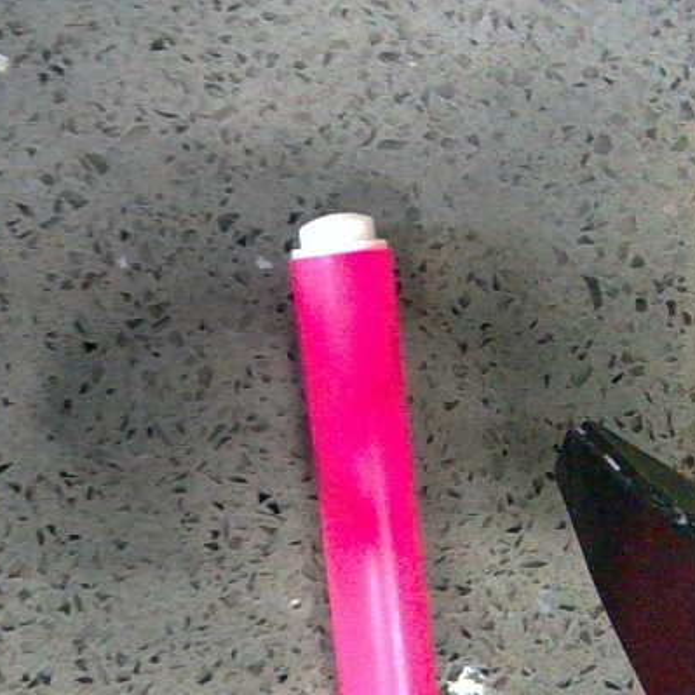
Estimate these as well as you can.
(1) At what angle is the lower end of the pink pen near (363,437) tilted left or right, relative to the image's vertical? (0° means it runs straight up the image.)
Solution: right by 6 deg
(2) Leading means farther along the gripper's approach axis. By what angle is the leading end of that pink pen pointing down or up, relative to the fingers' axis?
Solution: up by 62 deg
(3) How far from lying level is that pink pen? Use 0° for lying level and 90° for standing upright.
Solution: 2 deg
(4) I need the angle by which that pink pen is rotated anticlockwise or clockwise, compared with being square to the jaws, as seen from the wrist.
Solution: anticlockwise by 8 deg
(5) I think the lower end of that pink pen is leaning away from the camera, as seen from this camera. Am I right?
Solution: yes
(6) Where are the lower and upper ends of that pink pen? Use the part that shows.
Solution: (388,694) and (341,214)
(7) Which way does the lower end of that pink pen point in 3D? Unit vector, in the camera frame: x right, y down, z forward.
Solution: x=0.09, y=0.99, z=0.14
